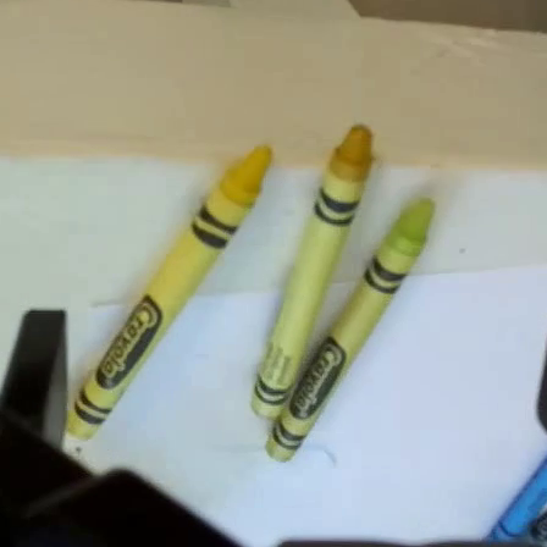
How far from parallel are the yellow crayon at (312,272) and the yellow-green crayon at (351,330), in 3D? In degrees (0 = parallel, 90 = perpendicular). 10 deg
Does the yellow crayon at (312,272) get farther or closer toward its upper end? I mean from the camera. closer
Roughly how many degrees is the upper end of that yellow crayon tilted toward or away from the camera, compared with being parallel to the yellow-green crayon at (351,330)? toward the camera by 7 deg
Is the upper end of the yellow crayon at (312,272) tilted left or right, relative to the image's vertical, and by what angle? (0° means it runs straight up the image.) right by 19 deg
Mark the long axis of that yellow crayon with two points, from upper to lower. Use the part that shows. (361,125) and (262,416)
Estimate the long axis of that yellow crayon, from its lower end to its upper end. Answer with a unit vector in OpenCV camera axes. x=0.21, y=-0.70, z=-0.68
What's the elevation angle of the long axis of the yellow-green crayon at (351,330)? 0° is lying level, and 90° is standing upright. 1 deg
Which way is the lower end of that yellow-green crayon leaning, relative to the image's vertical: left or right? left
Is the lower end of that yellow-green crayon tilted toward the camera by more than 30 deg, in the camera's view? no
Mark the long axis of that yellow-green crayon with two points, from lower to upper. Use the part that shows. (272,457) and (430,200)
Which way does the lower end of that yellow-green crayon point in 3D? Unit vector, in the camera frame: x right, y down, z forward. x=-0.36, y=0.72, z=0.59
